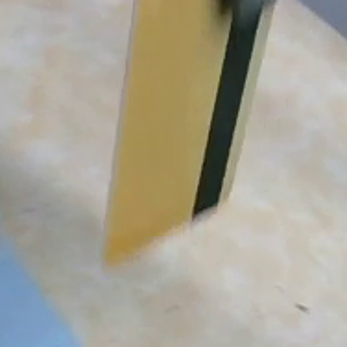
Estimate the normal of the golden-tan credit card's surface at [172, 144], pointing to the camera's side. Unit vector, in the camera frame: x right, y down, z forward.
x=0.76, y=0.36, z=-0.55

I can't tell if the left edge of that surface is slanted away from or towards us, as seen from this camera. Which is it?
Towards.

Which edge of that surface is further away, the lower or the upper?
Lower.

